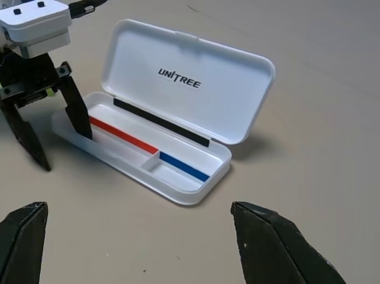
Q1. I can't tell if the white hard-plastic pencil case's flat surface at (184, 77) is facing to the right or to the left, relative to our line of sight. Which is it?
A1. To the left.

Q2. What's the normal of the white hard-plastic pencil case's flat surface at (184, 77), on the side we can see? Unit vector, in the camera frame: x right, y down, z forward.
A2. x=-0.42, y=0.02, z=-0.91

